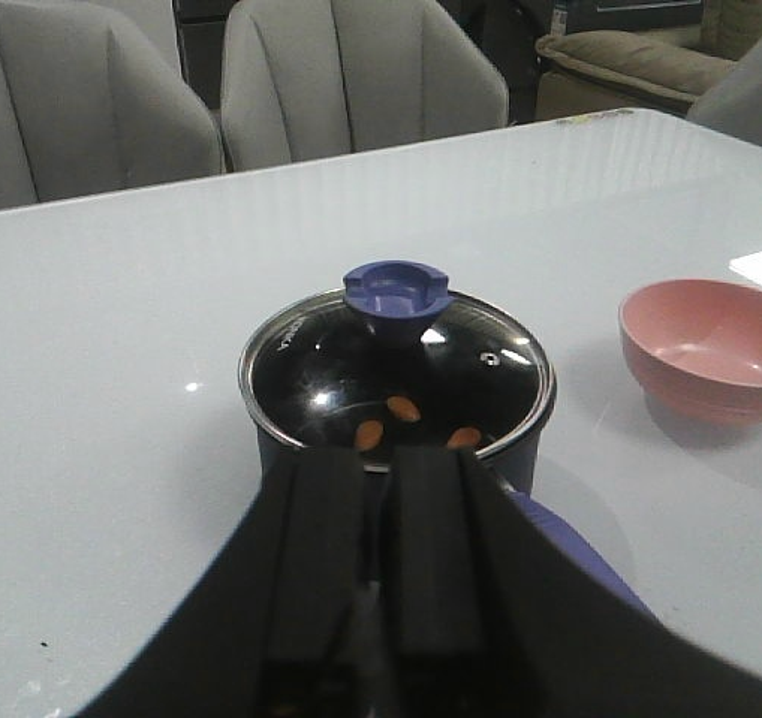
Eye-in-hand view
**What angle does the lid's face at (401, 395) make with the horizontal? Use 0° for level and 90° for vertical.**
8°

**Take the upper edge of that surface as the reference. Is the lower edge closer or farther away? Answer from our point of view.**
closer

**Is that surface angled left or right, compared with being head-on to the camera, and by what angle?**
right by 2°

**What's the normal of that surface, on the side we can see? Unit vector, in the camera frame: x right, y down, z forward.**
x=0.01, y=-0.73, z=-0.68

